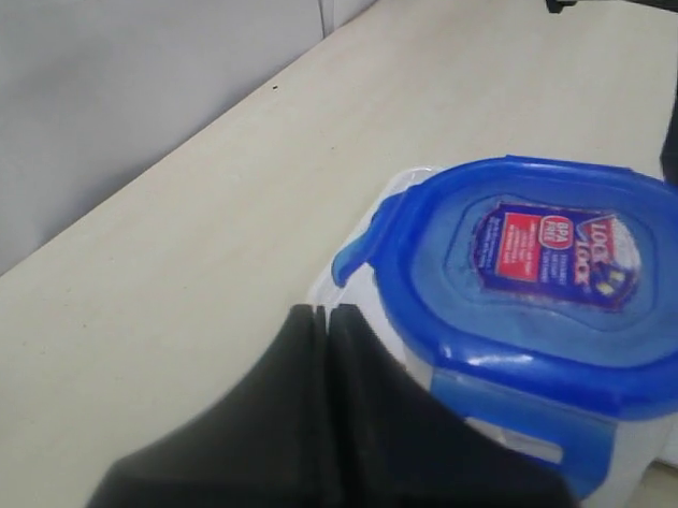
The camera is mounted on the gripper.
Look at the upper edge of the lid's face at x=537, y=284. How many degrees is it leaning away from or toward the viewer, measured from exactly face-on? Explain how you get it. Normal (right, down, forward): x=-0.18, y=-0.73, z=-0.66
Result: 44 degrees away from the viewer
